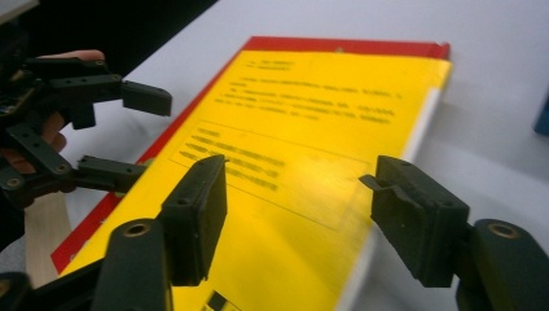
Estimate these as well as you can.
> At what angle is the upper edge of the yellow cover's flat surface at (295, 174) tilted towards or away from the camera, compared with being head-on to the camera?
away from the camera by 31°
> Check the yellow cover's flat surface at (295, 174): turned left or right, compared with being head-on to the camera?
left
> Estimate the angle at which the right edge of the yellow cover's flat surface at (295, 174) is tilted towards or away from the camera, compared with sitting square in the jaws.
towards the camera by 20°
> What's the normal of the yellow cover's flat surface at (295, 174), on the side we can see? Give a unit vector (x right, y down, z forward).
[-0.34, -0.54, -0.77]
